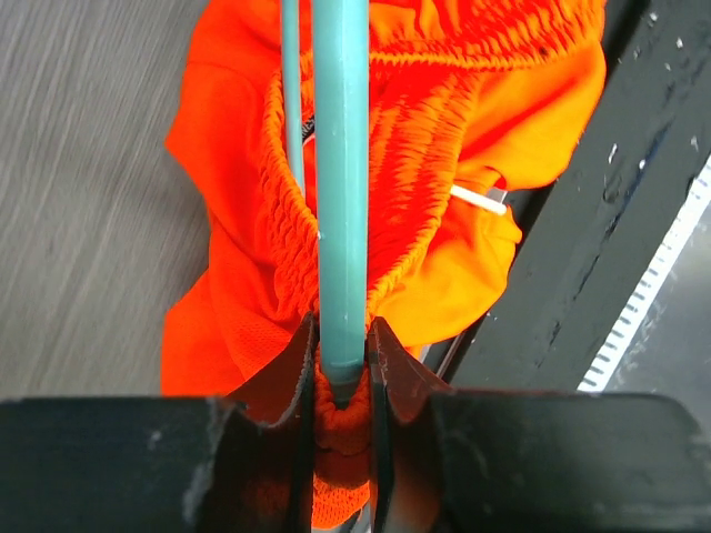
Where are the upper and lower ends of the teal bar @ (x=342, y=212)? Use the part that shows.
(x=342, y=0) and (x=342, y=403)
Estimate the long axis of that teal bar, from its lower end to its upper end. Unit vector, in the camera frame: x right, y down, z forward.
(0.01, -0.92, -0.39)
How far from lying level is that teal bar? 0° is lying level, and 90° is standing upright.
13°
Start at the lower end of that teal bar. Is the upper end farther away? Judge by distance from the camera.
no
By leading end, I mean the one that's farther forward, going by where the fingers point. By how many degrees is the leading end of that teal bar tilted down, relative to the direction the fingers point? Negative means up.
-63
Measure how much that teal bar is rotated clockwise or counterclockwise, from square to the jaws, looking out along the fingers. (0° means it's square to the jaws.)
0°
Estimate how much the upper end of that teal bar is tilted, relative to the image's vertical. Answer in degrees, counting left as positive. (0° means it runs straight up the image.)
0
